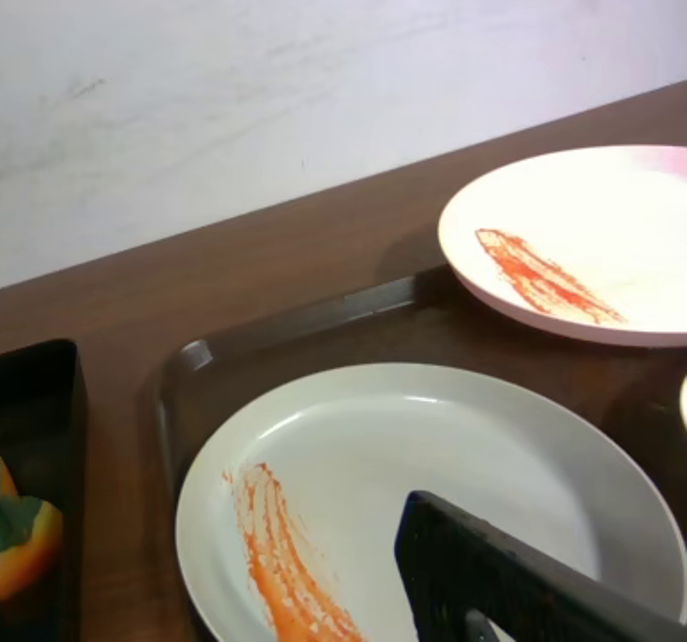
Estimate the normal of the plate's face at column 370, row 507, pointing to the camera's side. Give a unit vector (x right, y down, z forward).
[-0.10, -0.81, -0.58]
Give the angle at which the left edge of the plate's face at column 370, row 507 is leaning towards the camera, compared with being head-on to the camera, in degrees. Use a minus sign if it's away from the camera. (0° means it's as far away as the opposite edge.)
-3
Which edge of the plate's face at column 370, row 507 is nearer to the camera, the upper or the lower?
The lower edge.
